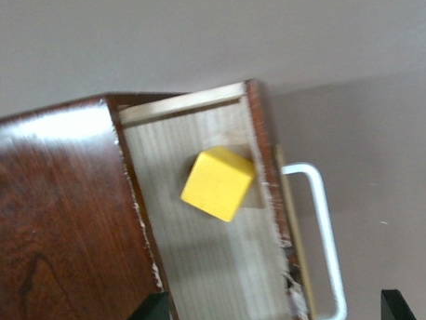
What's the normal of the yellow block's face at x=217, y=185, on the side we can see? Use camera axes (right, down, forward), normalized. [-0.21, 0.17, -0.96]
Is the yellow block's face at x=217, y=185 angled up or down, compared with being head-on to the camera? Down.
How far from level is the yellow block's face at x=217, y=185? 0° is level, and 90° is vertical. 7°.
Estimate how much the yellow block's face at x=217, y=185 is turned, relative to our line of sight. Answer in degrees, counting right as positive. -12
